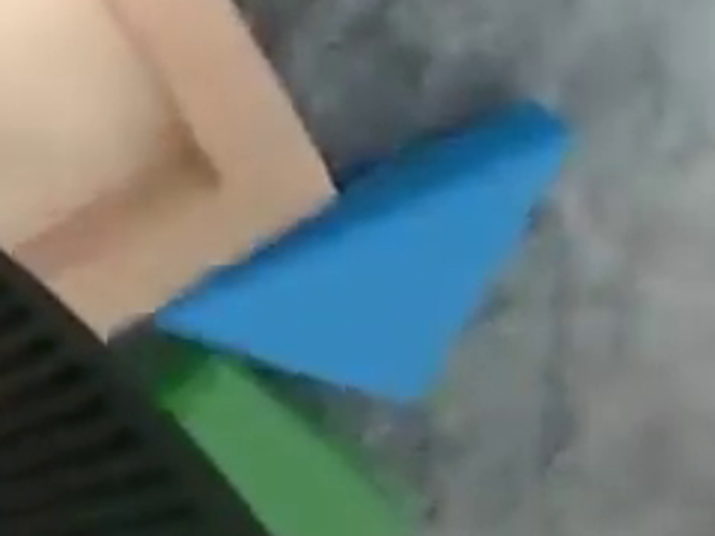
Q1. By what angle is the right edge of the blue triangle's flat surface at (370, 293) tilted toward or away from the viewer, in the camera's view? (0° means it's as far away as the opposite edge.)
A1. 30° away

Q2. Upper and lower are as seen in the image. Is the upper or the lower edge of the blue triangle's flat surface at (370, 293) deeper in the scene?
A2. lower

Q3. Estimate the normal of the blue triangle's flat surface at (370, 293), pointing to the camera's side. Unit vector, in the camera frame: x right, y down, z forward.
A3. [0.44, 0.45, -0.78]

